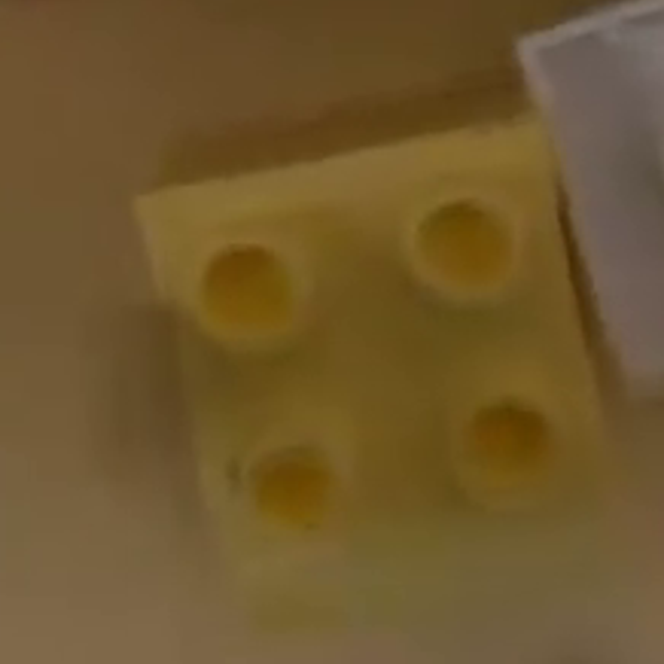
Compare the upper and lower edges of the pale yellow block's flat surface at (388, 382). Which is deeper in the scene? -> Lower.
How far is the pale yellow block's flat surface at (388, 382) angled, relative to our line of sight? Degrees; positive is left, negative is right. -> 0
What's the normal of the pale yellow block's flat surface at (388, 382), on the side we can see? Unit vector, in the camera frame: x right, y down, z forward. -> [-0.05, 0.31, -0.95]
